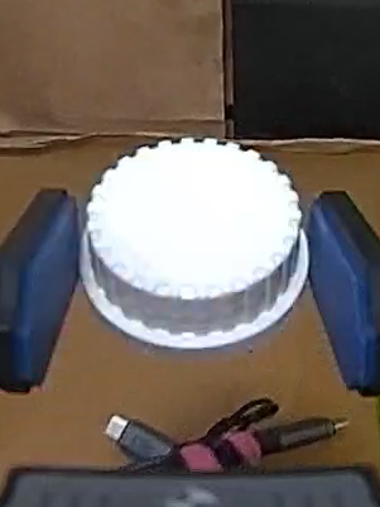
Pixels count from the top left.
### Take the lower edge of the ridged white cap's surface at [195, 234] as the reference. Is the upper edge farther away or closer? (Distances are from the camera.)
Farther away

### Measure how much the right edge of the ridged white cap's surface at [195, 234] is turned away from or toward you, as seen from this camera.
0 degrees

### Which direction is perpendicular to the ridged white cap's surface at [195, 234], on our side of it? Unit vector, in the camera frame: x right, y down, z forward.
x=-0.01, y=-0.59, z=-0.80

